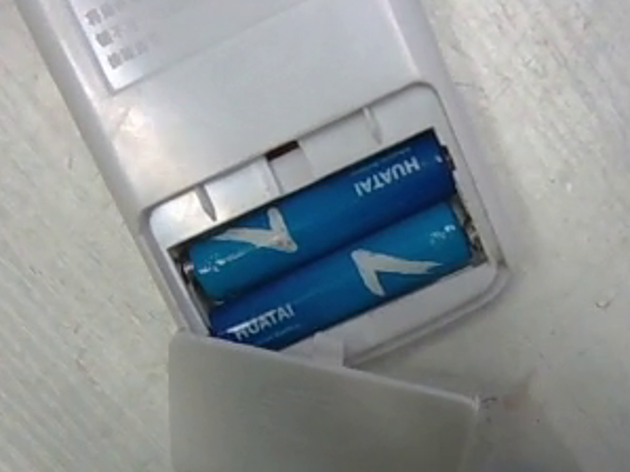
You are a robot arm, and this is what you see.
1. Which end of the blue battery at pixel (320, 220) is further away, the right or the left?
the left end
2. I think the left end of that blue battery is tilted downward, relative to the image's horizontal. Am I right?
yes
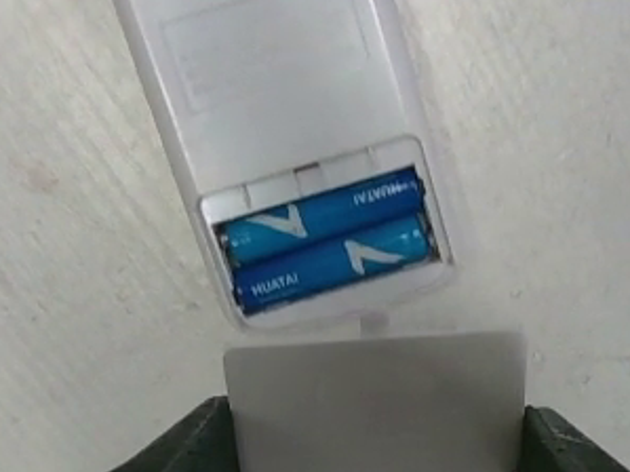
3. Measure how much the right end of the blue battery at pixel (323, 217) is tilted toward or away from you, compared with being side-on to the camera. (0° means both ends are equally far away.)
toward me by 5°
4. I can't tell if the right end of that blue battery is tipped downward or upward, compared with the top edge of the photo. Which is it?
upward
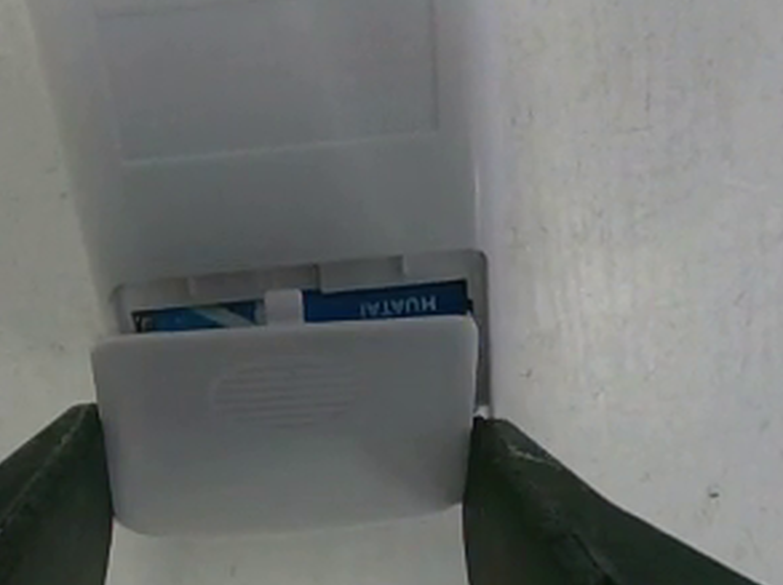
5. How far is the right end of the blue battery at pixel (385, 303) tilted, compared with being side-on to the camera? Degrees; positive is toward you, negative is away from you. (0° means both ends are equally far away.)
-8
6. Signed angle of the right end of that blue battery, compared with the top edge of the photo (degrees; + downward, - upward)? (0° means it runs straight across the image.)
-4
